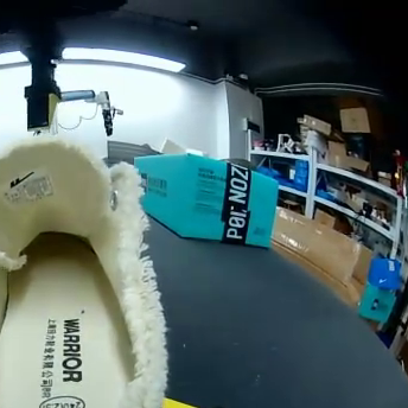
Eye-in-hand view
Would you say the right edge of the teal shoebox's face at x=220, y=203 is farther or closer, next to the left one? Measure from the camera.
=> farther
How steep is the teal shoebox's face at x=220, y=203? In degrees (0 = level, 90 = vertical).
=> 89°
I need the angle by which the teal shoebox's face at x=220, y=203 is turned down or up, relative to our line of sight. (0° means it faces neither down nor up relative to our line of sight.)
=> 13° down
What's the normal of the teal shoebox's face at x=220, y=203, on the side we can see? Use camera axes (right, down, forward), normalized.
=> [0.48, 0.19, -0.86]
